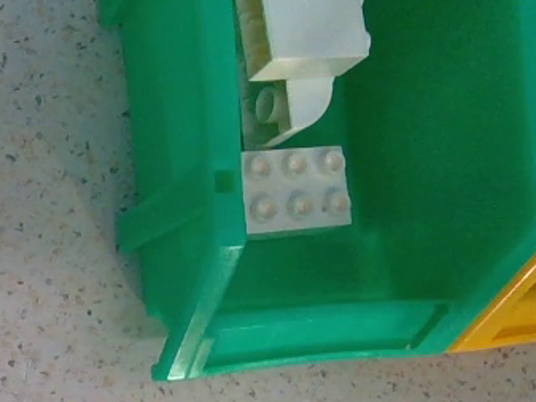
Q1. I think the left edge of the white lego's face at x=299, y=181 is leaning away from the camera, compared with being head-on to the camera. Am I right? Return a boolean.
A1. false

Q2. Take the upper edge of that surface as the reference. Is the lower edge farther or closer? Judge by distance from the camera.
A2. closer

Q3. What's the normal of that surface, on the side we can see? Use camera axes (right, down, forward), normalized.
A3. x=0.51, y=-0.24, z=-0.83

